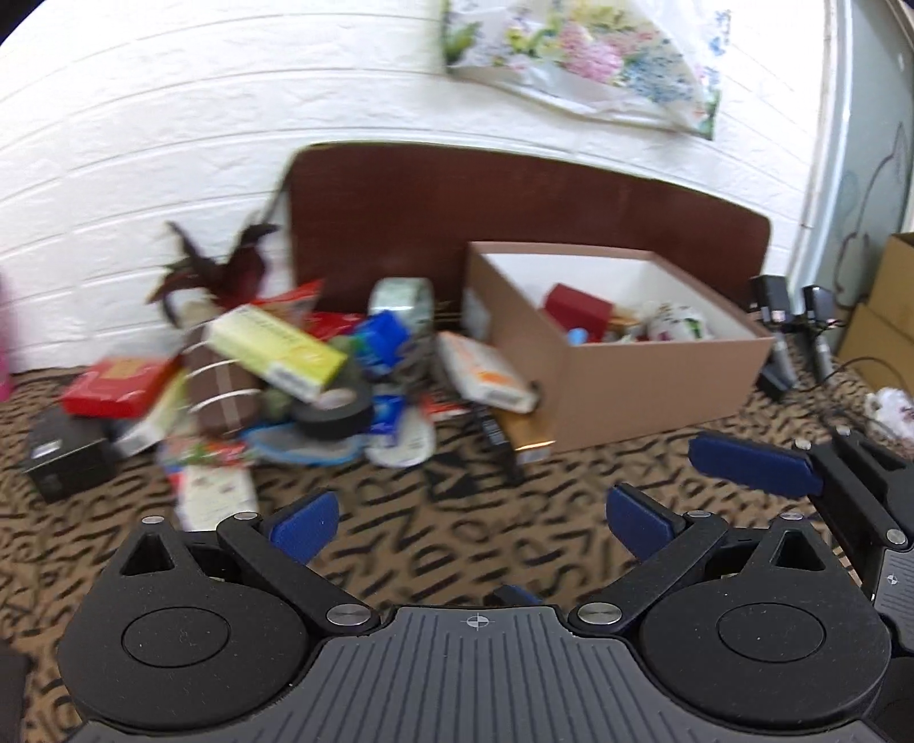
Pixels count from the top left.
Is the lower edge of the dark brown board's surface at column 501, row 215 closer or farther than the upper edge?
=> farther
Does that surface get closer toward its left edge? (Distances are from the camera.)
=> yes
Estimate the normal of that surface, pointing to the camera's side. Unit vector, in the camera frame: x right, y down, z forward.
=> (0.27, 0.48, -0.83)
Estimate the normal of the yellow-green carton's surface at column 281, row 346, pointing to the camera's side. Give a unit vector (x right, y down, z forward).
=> (0.46, -0.77, -0.43)
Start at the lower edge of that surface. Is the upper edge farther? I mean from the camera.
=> yes
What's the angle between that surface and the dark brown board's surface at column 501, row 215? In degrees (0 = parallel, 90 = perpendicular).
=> 84 degrees
